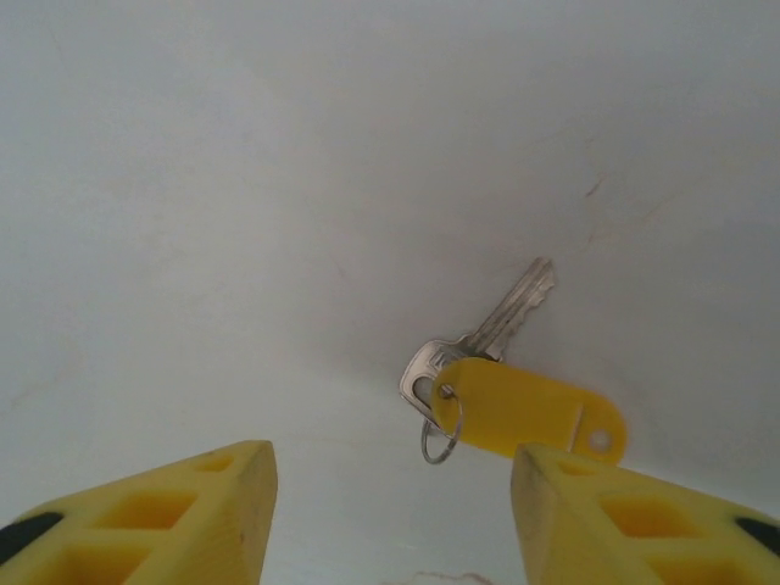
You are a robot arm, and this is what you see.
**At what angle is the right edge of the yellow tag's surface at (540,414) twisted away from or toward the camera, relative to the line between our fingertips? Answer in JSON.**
{"direction": "toward", "degrees": 9}

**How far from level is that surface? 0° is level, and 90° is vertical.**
3 deg.

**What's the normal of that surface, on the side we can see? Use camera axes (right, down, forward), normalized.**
(-0.15, -0.12, -0.98)

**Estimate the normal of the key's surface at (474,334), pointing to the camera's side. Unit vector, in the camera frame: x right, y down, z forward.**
(-0.25, -0.16, -0.95)

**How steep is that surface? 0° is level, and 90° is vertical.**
4 deg.

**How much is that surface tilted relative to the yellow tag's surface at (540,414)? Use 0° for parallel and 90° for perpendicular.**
6 deg.

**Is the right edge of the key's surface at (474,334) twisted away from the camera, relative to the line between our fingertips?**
Nope.

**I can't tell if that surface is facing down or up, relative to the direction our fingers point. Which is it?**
Up.

